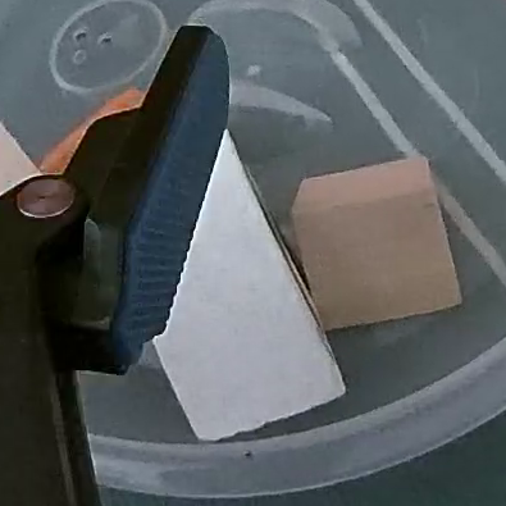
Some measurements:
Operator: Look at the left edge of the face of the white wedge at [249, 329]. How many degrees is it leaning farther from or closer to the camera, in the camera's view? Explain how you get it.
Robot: Normal (right, down, forward): [-0.12, -0.01, -0.99]
Result: farther by 7°
